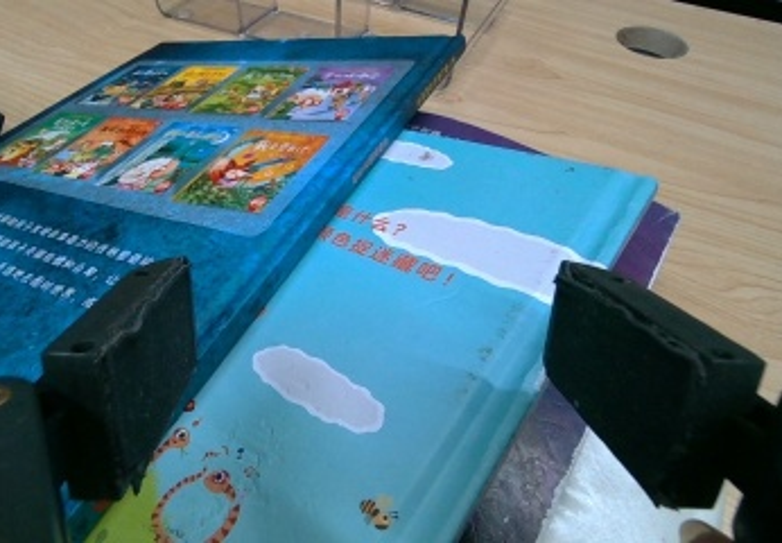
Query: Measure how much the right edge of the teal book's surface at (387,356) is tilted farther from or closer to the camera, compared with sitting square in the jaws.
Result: 11° closer to the camera
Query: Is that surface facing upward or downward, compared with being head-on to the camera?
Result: Upward
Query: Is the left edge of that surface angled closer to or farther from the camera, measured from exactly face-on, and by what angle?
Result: 7° farther from the camera
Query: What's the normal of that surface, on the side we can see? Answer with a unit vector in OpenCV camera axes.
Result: x=-0.10, y=-0.70, z=-0.71
